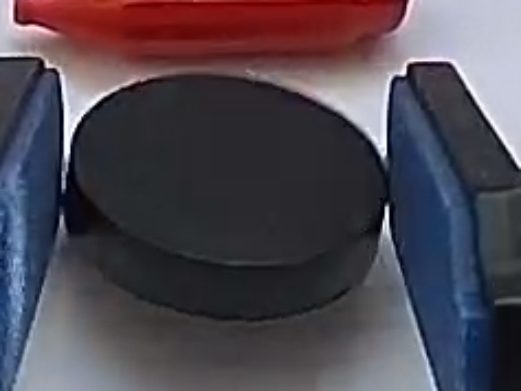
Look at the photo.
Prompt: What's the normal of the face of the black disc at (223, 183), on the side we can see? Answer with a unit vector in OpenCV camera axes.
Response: [0.04, -0.71, -0.70]

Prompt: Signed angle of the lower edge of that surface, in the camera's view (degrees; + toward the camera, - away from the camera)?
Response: 46

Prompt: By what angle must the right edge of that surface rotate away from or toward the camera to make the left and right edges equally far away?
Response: turn it toward the camera by 2°

